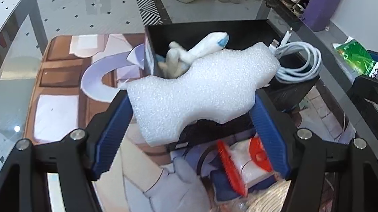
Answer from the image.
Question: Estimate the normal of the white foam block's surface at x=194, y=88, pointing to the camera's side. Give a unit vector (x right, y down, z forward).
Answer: (0.12, -0.22, -0.97)

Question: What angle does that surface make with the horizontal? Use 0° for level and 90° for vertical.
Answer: 21°

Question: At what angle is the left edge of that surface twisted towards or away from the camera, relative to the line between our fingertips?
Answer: 7° towards

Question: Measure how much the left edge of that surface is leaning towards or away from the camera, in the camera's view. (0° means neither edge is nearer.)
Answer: 8° towards

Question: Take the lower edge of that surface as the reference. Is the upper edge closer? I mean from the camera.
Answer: no

